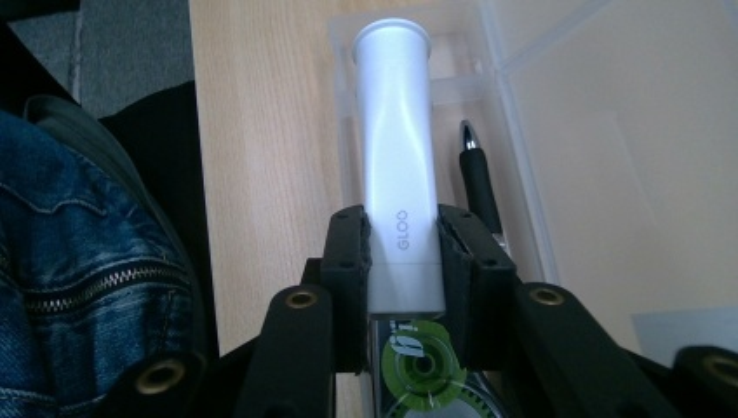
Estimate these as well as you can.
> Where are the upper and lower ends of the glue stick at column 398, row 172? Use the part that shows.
column 389, row 19 and column 406, row 316
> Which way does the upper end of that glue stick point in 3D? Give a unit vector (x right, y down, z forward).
x=-0.03, y=-0.97, z=0.26
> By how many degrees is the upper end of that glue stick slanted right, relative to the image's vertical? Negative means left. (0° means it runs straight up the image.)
-3
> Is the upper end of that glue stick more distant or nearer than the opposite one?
more distant
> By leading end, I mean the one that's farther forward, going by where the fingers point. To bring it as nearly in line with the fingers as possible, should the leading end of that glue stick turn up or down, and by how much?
turn it 57° down
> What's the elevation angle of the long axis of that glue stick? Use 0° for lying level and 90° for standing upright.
2°
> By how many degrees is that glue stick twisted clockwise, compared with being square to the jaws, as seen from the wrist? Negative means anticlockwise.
-3
